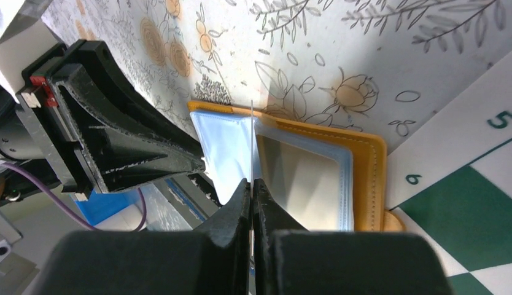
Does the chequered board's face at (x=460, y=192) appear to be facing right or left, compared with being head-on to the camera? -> Left.
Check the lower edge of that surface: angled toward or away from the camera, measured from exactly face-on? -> Away.
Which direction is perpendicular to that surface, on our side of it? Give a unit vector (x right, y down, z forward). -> x=-0.71, y=0.44, z=-0.55
